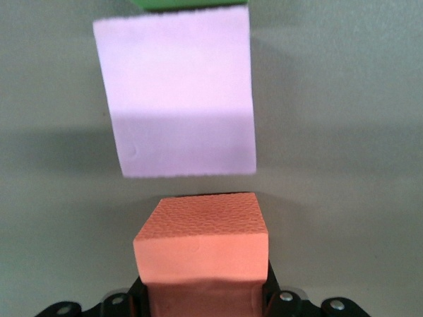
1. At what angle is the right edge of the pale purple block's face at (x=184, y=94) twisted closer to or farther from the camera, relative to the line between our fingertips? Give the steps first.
Normal (right, down, forward): [-0.07, 0.32, -0.95]
Line between the fingertips: [1.00, -0.01, -0.05]
Result: 1 degree closer
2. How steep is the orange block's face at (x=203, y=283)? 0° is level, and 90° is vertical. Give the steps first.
Normal (right, down, forward): [-0.03, 0.23, -0.97]
Up: [-0.12, 0.28, -0.95]
Result: 6 degrees
